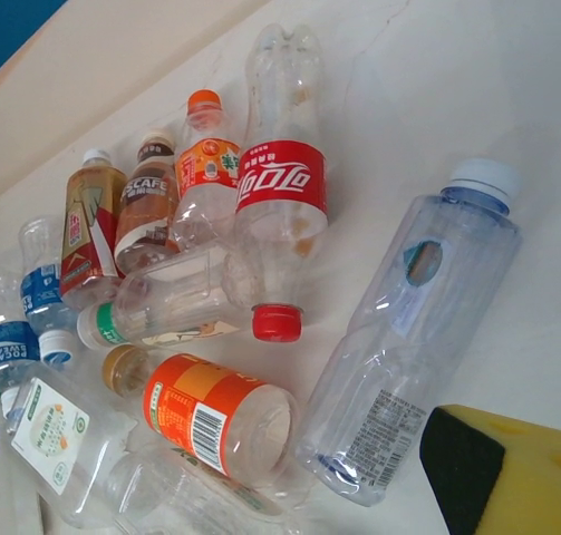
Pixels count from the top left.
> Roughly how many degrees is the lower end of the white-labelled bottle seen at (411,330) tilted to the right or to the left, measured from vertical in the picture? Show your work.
Ends: lower (327,486); upper (500,163)
Result: 28 deg left
